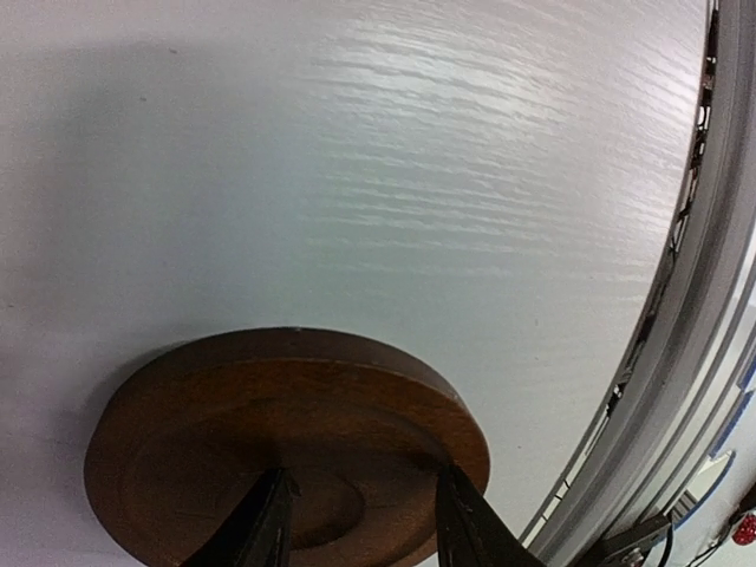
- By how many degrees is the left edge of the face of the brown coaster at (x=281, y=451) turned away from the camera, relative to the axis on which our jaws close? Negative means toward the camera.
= -9
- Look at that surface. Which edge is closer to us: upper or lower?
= The upper edge.
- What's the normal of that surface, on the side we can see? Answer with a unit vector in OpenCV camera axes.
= [0.19, 0.39, -0.90]
